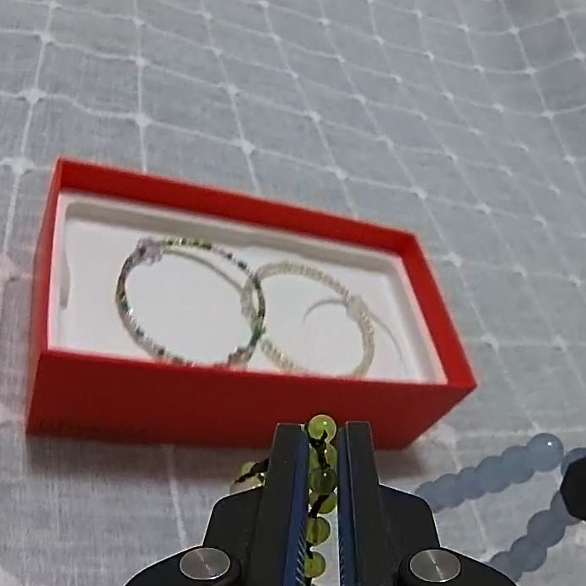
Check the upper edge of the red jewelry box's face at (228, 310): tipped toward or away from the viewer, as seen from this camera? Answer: away
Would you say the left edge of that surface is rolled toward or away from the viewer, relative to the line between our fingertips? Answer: toward
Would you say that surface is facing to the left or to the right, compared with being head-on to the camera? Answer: right
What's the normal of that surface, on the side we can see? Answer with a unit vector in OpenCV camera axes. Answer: x=0.46, y=-0.55, z=-0.69
